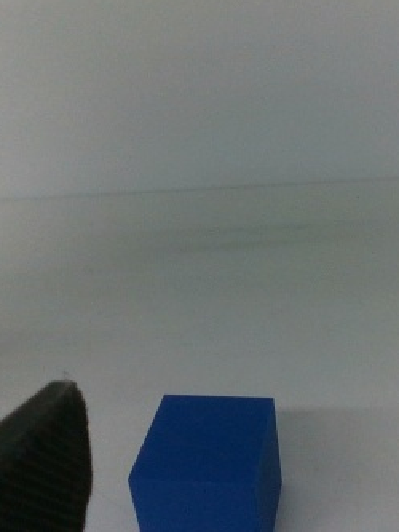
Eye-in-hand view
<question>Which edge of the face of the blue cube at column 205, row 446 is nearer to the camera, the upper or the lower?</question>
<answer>Lower</answer>
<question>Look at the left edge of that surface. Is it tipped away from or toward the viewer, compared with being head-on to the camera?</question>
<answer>Away</answer>
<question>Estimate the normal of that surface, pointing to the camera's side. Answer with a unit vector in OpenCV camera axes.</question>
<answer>x=-0.13, y=-0.86, z=-0.49</answer>
